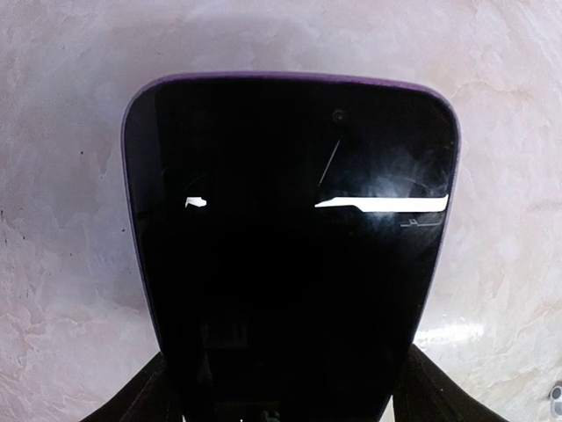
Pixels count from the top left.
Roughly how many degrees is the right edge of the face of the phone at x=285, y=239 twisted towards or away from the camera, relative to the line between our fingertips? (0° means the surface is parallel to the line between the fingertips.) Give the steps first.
Normal (right, down, forward): x=0.06, y=0.30, z=-0.95
Line between the fingertips: x=1.00, y=-0.02, z=-0.01
Result: 4 deg away

